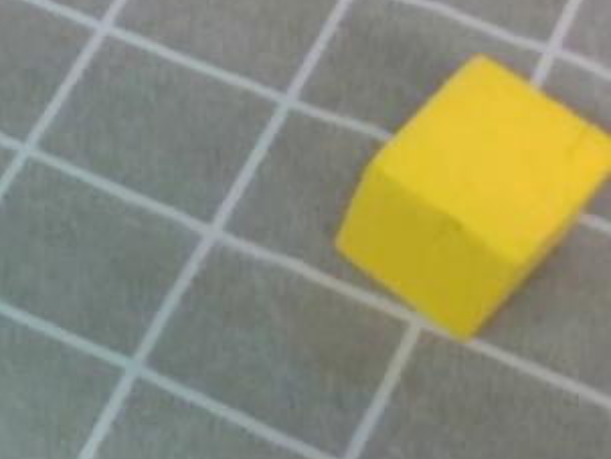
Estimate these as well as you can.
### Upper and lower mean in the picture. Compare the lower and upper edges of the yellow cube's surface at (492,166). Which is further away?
the upper edge

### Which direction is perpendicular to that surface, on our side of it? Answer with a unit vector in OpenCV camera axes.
x=0.17, y=-0.48, z=-0.86

